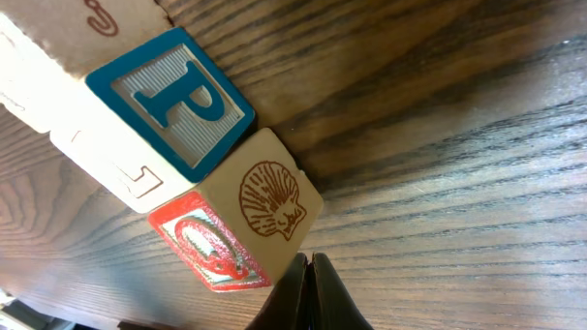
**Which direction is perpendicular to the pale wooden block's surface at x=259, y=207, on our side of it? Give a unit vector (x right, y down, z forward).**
[0.68, -0.20, -0.71]

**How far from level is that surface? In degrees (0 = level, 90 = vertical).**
84 deg.

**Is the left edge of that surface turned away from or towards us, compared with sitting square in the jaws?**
Towards us.

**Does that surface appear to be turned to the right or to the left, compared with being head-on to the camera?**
To the right.

